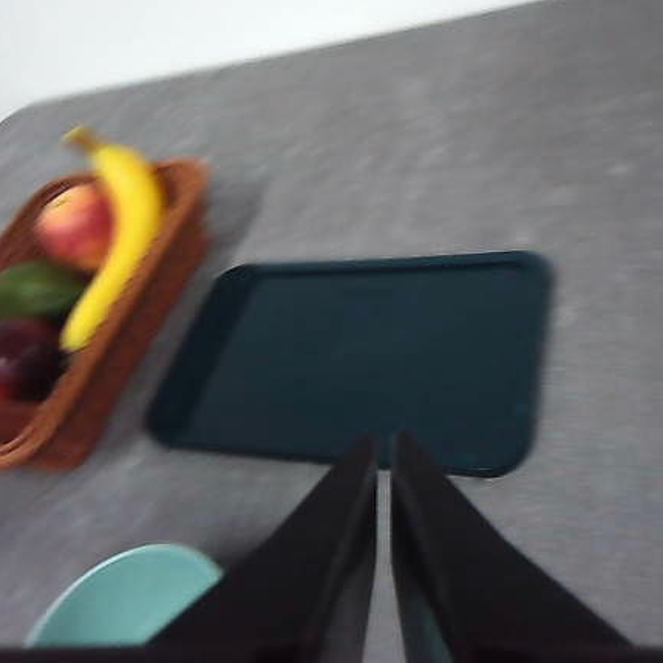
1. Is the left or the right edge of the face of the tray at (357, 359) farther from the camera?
Left.
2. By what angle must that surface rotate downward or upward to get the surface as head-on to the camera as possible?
Turn it down by 39°.
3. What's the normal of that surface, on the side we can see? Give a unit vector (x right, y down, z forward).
[-0.38, -0.62, -0.69]
